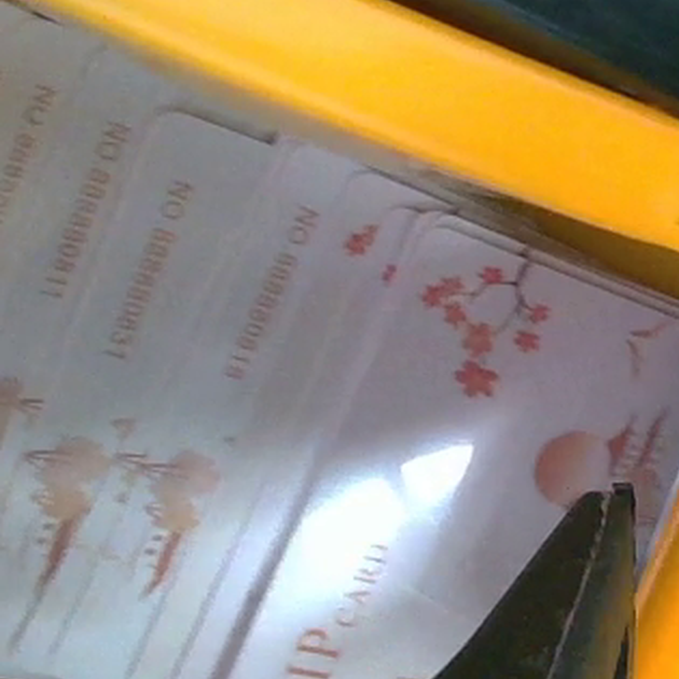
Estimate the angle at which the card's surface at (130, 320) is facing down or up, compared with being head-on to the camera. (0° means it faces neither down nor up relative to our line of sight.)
Down by 9 degrees
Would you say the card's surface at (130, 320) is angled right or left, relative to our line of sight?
Left
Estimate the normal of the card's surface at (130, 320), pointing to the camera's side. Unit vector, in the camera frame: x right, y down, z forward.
x=-0.26, y=0.17, z=-0.95
